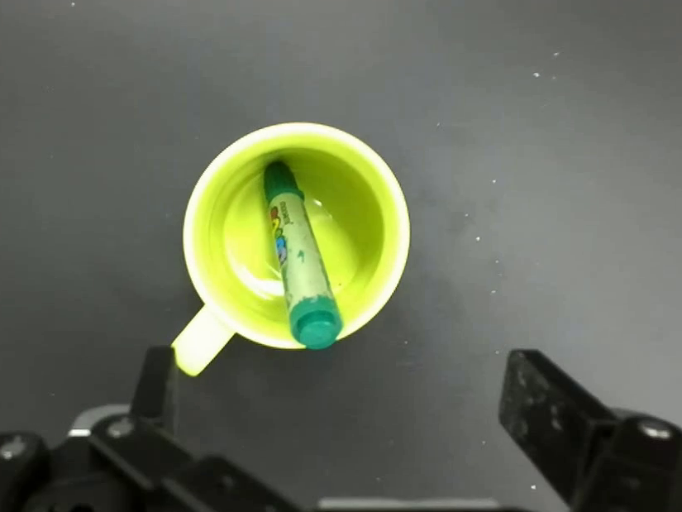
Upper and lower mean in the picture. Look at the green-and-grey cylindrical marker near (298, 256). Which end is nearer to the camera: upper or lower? lower
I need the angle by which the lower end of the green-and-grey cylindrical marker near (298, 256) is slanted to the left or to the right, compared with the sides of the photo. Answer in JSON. {"direction": "right", "degrees": 14}
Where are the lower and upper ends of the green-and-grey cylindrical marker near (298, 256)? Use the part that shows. (321, 348) and (274, 162)
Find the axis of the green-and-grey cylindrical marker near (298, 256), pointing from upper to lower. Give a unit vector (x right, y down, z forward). [0.20, 0.60, -0.78]
